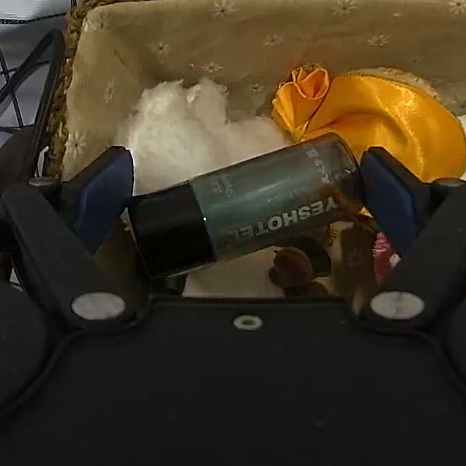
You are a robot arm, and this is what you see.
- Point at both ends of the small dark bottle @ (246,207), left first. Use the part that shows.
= (134,245) and (357,164)
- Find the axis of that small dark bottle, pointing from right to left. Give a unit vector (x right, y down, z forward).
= [-0.94, 0.34, -0.02]
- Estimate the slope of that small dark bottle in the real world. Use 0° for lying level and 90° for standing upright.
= 1°
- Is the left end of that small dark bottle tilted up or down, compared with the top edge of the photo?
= down
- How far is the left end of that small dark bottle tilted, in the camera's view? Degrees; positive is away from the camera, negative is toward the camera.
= -4
